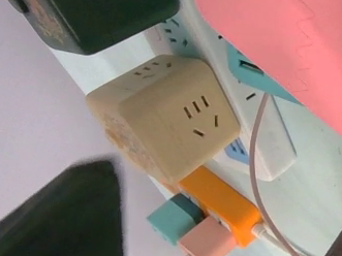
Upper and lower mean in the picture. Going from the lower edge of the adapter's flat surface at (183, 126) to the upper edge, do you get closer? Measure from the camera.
yes
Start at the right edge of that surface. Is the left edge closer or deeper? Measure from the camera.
closer
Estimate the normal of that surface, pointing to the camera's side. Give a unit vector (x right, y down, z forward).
[0.48, 0.15, -0.87]
